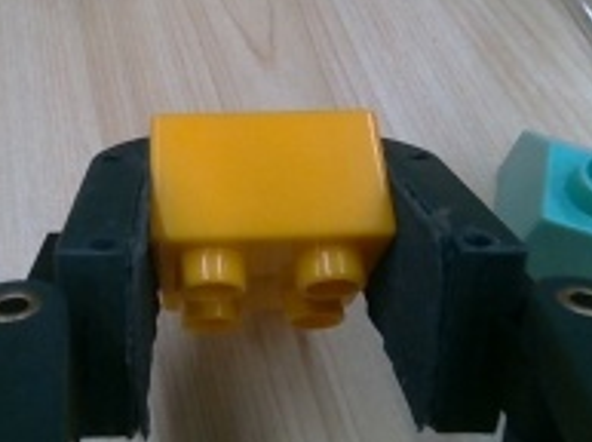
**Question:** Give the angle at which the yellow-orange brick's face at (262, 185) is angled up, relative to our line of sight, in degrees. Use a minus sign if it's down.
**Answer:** 27

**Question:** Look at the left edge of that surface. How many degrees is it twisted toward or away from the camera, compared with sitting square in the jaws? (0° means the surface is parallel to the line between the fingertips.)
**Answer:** 2 degrees away from the camera

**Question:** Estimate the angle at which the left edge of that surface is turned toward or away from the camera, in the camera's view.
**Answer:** 3 degrees toward the camera

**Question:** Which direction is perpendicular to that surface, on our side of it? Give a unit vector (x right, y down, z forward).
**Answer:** x=0.09, y=-0.41, z=-0.91

